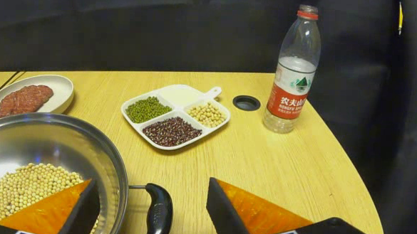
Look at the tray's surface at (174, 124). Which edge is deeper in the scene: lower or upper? Upper.
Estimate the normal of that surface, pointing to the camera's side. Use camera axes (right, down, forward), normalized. (0.07, -0.77, -0.64)
